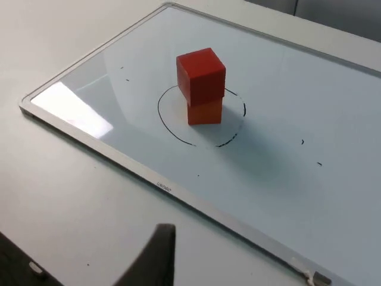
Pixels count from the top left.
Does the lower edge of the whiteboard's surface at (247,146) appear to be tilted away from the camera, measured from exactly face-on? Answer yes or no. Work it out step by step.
Normal (right, down, forward): x=-0.02, y=-0.68, z=-0.74
Result: no

